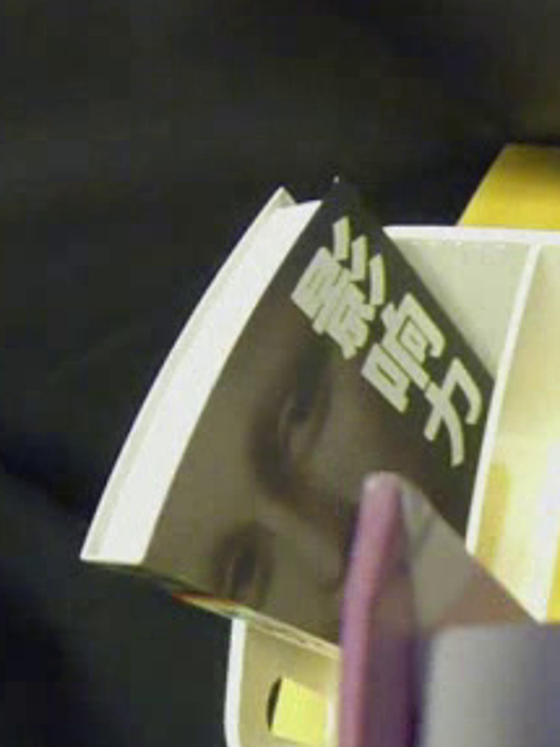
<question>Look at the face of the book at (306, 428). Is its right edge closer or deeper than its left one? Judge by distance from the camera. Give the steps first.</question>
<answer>Normal (right, down, forward): (0.77, -0.03, -0.64)
Result: deeper</answer>
